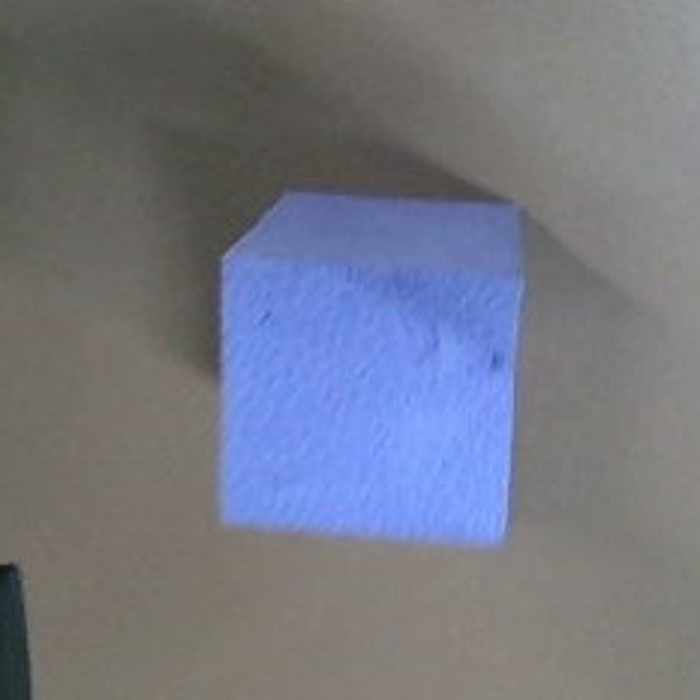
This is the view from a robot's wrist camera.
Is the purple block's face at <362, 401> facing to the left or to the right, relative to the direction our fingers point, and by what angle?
4 degrees to the left

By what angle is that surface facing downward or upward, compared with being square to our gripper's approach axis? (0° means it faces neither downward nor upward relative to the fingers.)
3 degrees downward

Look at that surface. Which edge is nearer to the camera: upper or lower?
the upper edge

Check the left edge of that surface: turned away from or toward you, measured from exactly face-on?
away from me

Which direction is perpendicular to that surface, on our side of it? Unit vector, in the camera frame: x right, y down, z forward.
[-0.14, 0.34, -0.93]

